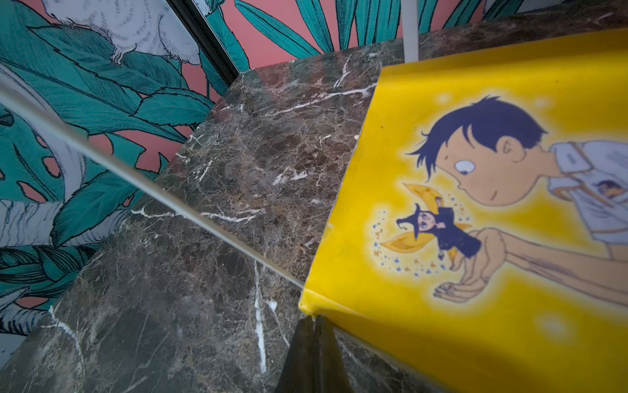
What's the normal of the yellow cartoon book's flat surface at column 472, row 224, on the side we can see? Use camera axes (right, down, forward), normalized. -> [-0.42, -0.46, -0.78]
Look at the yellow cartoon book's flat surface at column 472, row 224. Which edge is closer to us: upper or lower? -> lower
